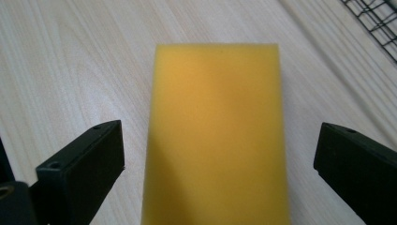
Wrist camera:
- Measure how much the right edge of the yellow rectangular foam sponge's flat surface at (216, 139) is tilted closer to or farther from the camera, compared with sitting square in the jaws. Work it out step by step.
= Normal (right, down, forward): x=-0.04, y=-0.20, z=-0.98
Line between the fingertips: x=1.00, y=0.01, z=0.01
Result: Closer by 3 degrees.
